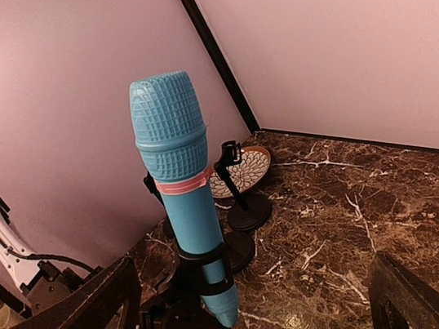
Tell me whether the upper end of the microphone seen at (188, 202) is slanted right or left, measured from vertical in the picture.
Left
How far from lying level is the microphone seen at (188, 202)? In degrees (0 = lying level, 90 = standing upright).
72 deg
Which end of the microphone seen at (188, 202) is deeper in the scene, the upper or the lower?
Lower
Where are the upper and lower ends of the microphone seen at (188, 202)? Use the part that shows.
(155, 76) and (233, 326)
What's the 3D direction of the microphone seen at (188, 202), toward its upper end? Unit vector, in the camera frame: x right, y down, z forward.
(-0.19, -0.88, -0.43)
